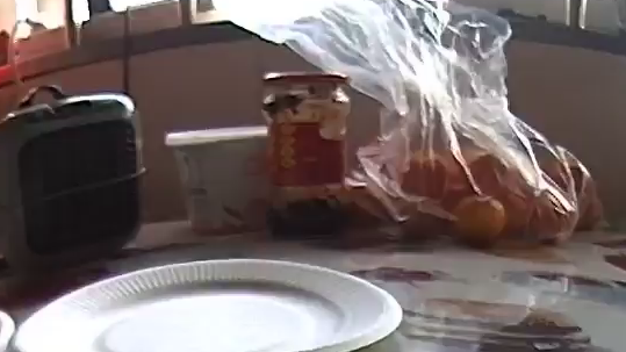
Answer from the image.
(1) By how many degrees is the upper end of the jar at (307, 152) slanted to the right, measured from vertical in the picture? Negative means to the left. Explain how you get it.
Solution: Ends: upper (309, 72); lower (307, 234)
Result: 1
